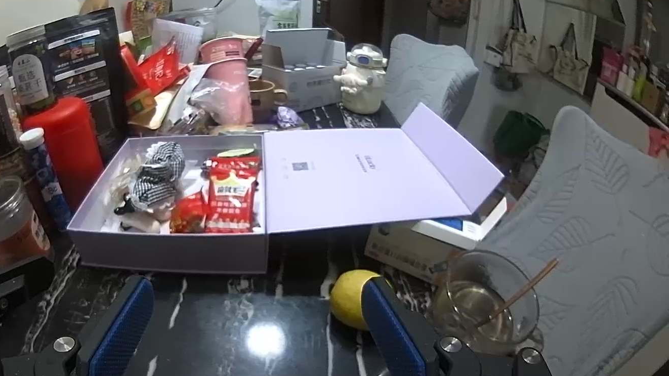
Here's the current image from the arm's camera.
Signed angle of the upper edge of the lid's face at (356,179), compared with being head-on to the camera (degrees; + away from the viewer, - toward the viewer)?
57
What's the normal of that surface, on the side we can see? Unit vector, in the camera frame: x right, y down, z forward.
x=0.06, y=-0.82, z=-0.57
